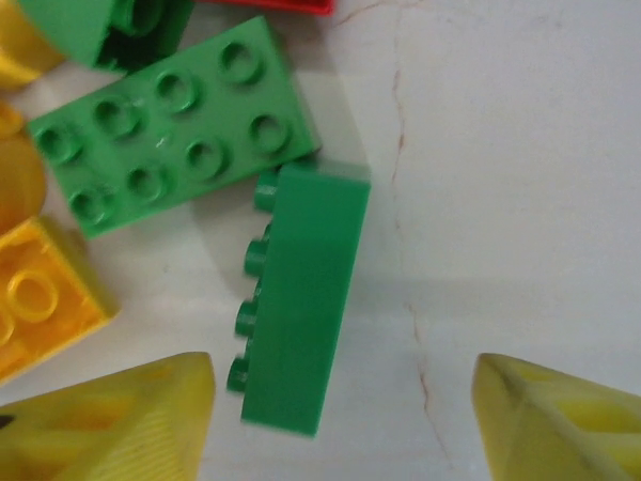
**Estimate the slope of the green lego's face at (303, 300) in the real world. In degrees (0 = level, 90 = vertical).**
1°.

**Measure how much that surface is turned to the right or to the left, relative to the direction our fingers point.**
To the left by 2°.

